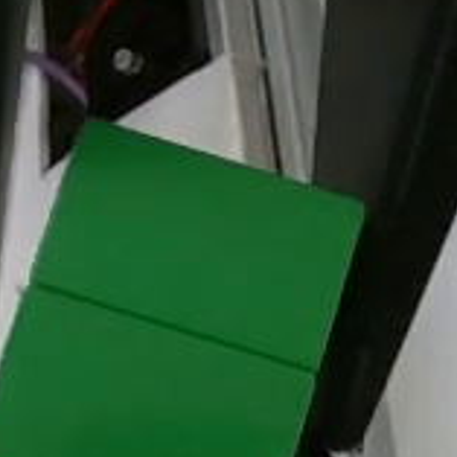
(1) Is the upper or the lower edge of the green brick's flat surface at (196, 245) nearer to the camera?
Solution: the lower edge
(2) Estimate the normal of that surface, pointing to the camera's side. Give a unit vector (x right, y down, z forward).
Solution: (0.09, -0.27, -0.96)
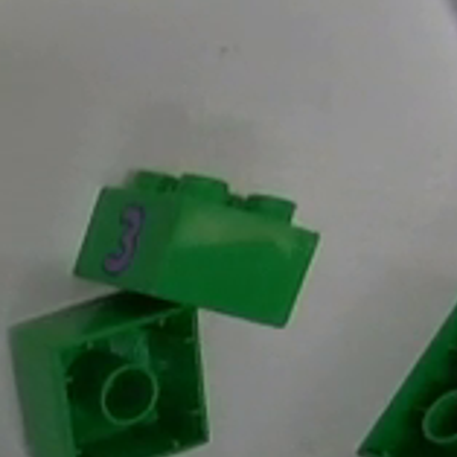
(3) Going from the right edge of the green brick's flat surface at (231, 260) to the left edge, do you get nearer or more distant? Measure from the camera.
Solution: nearer
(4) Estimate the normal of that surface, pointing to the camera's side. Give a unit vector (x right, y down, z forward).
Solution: (0.55, 0.10, -0.83)
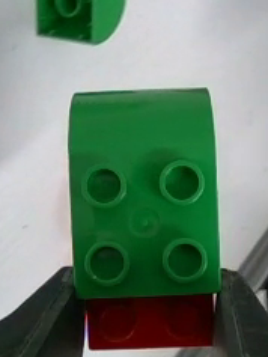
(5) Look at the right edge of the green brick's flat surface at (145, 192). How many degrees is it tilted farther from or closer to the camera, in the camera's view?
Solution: 2 degrees closer to the camera
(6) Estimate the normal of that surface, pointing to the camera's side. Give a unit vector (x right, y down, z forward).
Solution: (-0.05, -0.15, -0.99)
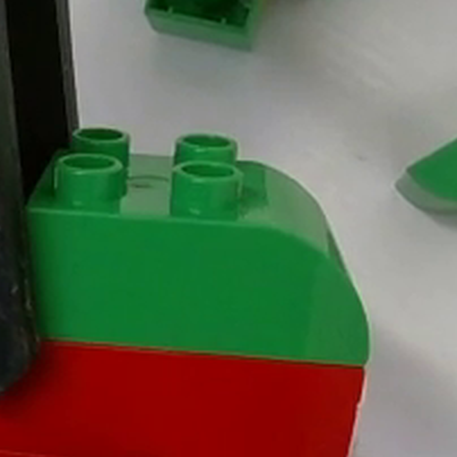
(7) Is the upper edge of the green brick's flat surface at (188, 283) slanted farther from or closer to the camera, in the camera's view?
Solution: closer to the camera
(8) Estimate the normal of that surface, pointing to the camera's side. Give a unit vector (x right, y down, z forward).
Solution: (0.03, 0.28, -0.96)
